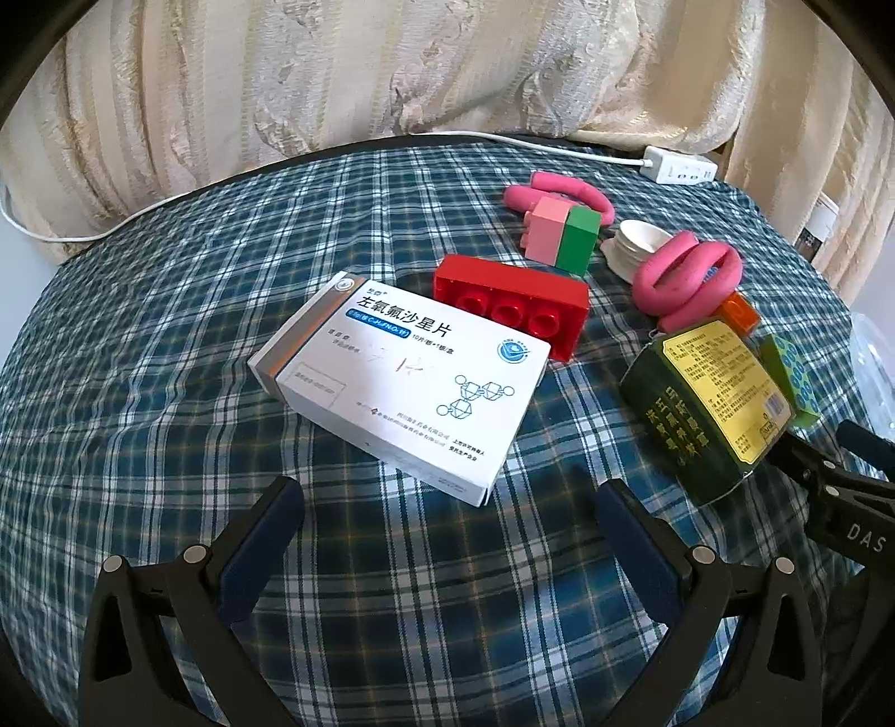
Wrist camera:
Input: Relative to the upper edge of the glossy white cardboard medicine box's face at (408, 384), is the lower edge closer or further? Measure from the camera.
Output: Closer
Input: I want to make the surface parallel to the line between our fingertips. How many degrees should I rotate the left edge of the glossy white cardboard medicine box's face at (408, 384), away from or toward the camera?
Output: Turn it away from the camera by 1°
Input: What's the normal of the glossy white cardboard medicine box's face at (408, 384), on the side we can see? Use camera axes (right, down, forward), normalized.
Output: (0.02, -0.61, -0.79)
